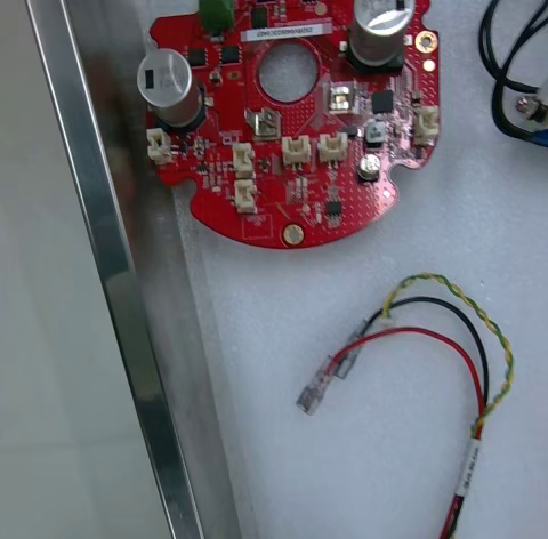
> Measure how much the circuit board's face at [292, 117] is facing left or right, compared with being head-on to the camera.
left by 2°
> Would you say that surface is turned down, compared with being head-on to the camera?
no
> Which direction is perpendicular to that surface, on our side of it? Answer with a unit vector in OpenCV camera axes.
x=-0.07, y=-0.10, z=-0.99
